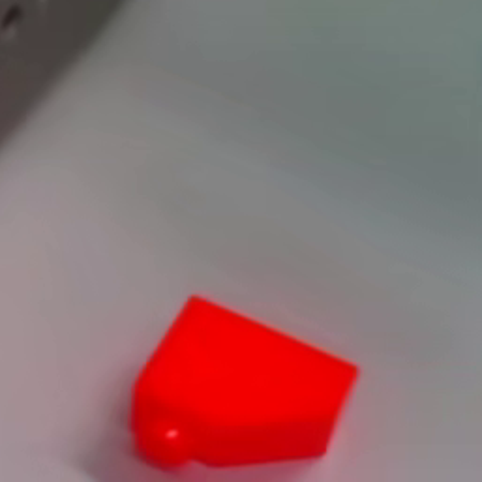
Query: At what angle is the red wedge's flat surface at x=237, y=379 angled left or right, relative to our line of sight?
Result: Right by 3 deg.
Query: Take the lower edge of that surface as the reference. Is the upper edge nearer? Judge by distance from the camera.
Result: Nope.
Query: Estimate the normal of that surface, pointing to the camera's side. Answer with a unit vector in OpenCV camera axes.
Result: x=0.06, y=-0.53, z=-0.85
